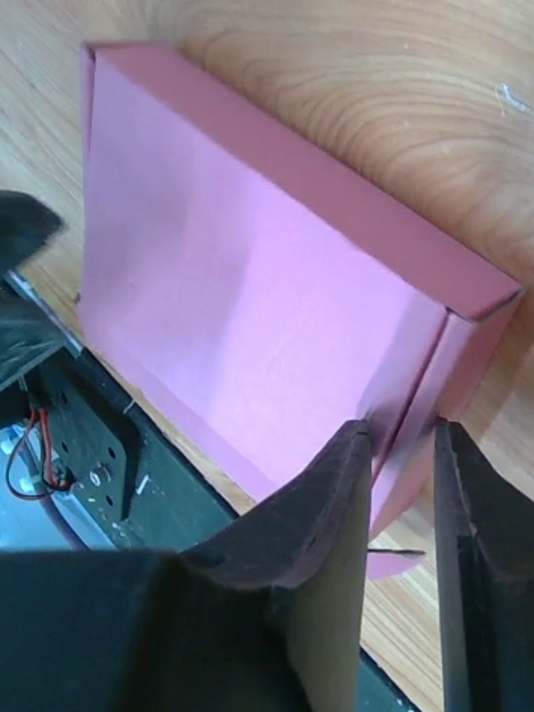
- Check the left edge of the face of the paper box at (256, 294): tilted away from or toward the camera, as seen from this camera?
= away from the camera
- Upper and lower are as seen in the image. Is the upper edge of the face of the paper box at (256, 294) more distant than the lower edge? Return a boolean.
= false
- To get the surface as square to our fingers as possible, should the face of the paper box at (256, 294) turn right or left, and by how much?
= turn it right by 38 deg
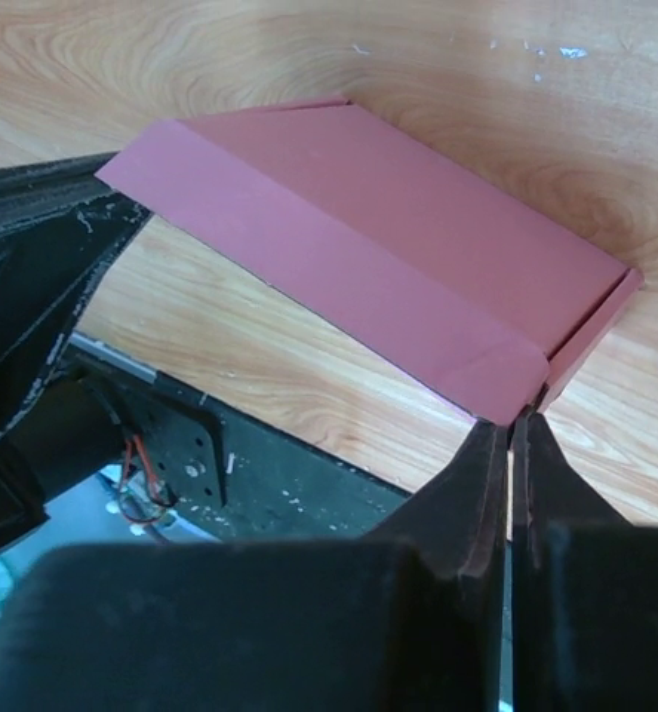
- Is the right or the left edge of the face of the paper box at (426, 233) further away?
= the right edge
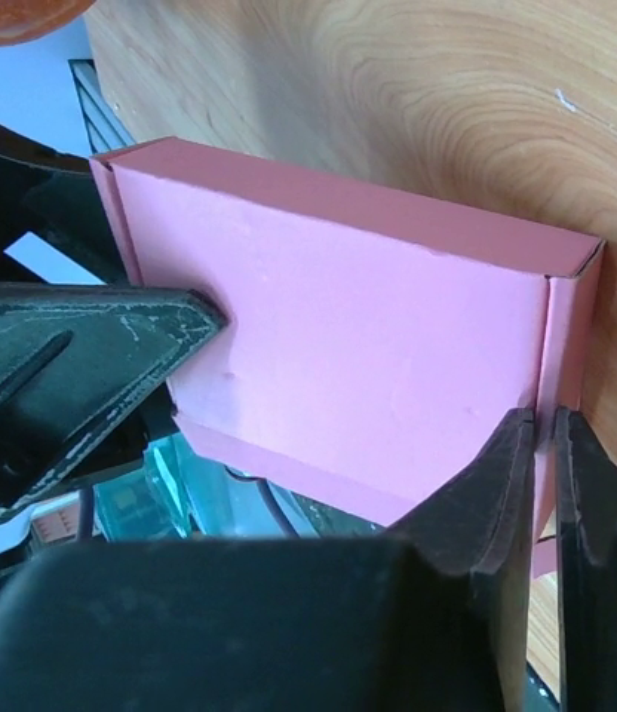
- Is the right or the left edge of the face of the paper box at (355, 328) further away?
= the left edge
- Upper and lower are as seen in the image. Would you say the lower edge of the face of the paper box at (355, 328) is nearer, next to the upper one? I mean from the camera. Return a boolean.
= false
